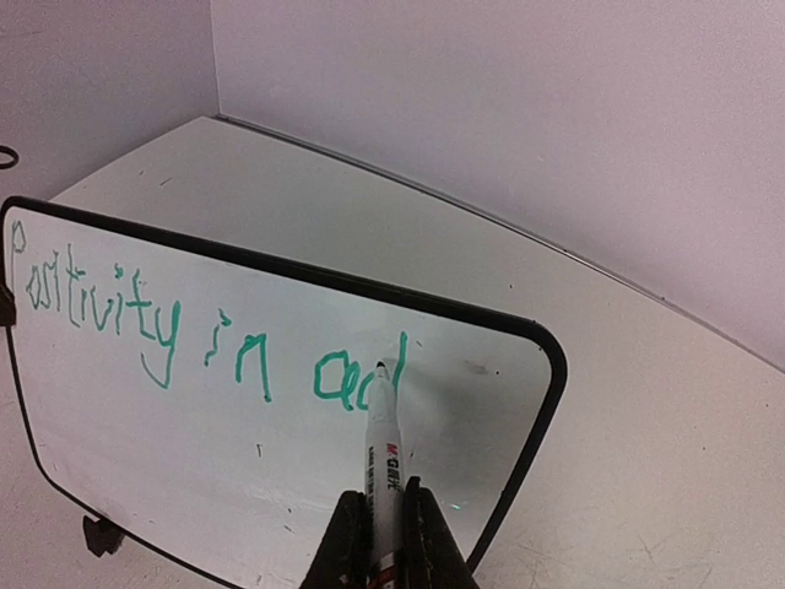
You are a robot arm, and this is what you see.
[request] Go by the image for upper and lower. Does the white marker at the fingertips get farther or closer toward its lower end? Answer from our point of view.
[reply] closer
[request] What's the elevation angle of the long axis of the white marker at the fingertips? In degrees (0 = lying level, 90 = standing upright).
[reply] 26 degrees
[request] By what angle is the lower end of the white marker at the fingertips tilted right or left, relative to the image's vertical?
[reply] 0 degrees
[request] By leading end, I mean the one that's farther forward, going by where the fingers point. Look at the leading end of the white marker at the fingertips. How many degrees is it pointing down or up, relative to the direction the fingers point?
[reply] down by 6 degrees
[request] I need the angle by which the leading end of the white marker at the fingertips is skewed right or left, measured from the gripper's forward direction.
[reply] 0 degrees
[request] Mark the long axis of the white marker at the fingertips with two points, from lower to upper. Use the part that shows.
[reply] (385, 588) and (384, 362)
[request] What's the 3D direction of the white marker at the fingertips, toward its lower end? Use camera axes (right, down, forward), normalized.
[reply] (0.02, 0.35, -0.94)
